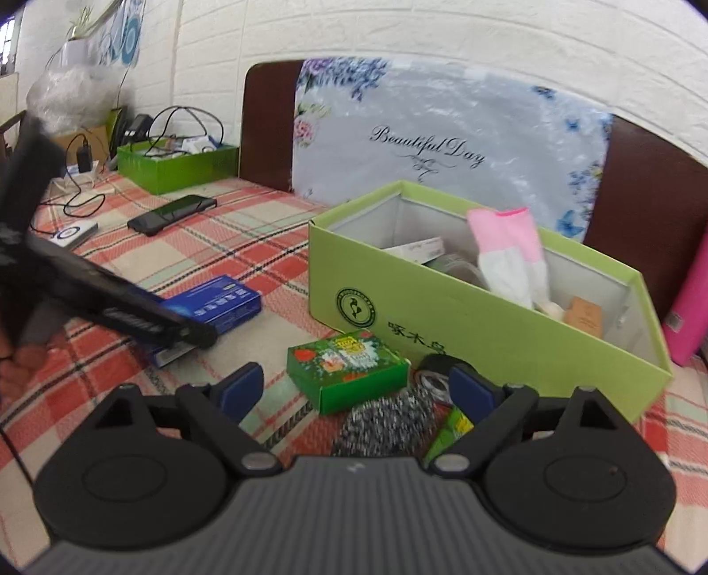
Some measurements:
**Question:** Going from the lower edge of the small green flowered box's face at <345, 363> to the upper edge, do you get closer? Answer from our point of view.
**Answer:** no

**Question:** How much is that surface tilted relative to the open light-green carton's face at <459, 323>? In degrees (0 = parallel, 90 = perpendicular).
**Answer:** 80 degrees

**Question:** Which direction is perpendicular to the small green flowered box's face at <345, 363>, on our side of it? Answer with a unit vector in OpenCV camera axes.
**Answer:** x=-0.03, y=-0.94, z=-0.35

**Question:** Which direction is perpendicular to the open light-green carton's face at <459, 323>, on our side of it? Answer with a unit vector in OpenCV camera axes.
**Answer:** x=-0.55, y=0.46, z=-0.70

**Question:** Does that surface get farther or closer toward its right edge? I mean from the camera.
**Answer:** closer

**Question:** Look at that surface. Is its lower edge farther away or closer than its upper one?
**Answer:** farther away

